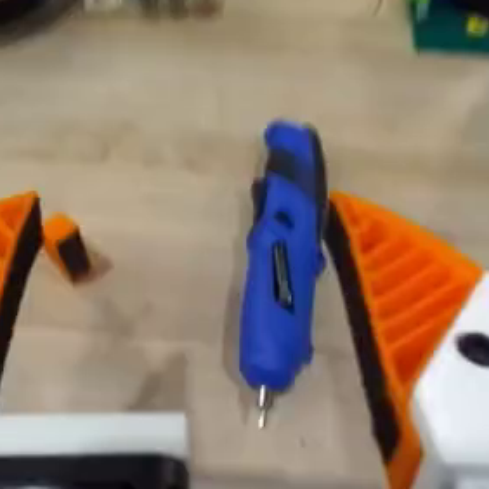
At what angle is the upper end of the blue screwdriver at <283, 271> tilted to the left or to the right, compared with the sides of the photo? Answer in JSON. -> {"direction": "right", "degrees": 8}
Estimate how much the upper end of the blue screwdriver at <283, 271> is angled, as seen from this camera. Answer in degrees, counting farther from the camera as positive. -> 23
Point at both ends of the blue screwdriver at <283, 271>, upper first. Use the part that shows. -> <303, 123> and <262, 428>
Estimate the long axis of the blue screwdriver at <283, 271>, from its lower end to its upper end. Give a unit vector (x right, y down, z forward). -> (0.16, -0.90, 0.40)
